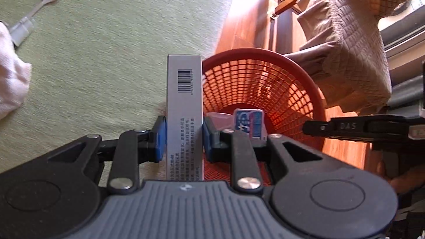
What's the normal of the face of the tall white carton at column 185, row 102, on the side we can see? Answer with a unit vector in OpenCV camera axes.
x=0.10, y=-0.11, z=-0.99

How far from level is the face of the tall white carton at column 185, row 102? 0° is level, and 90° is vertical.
26°

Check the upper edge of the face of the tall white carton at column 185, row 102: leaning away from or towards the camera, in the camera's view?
Away from the camera

